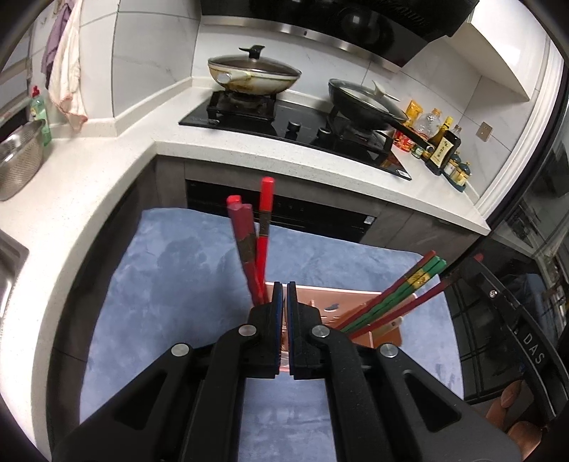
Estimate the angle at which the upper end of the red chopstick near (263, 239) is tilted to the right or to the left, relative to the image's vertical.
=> 4 degrees to the right
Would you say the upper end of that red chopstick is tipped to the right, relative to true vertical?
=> no
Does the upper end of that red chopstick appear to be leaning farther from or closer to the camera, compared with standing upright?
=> farther from the camera
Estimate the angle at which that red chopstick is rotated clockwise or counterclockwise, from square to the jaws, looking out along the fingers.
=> 5 degrees clockwise
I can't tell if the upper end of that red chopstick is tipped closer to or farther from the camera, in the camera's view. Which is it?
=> closer to the camera
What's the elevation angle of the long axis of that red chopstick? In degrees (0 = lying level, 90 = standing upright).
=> 62 degrees
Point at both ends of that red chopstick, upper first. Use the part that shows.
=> (268, 177) and (259, 302)
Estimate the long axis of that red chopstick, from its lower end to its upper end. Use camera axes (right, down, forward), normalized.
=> x=0.10, y=-0.92, z=-0.38
